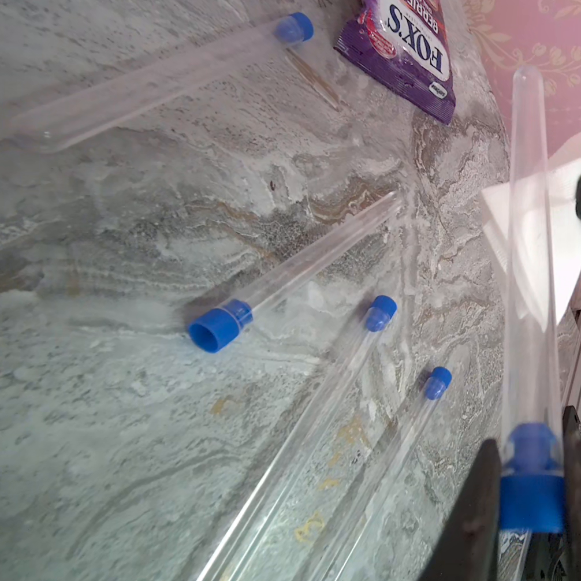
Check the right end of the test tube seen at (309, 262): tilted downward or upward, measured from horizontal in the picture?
upward
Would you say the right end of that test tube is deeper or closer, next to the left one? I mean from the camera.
deeper
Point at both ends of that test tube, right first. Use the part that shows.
(399, 198) and (195, 344)
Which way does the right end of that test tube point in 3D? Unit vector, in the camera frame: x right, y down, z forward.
[0.61, -0.50, 0.61]
